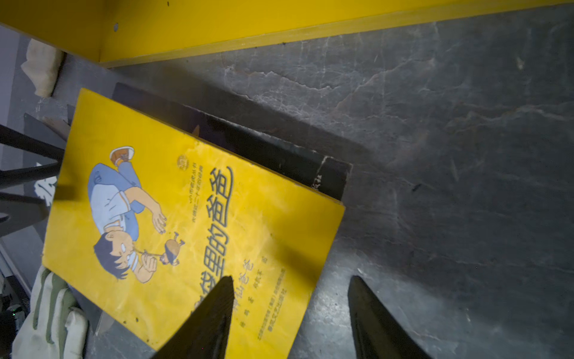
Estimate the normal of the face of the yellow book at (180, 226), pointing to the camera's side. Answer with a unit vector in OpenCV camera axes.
[-0.29, 0.06, -0.96]

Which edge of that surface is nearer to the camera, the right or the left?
Right.

